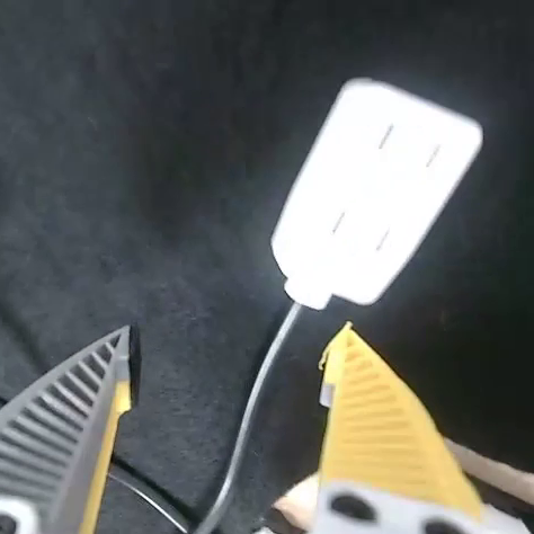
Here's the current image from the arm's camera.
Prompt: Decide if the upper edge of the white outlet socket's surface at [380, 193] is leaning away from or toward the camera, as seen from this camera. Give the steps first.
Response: Normal (right, down, forward): [0.03, 0.37, -0.93]
Result: toward

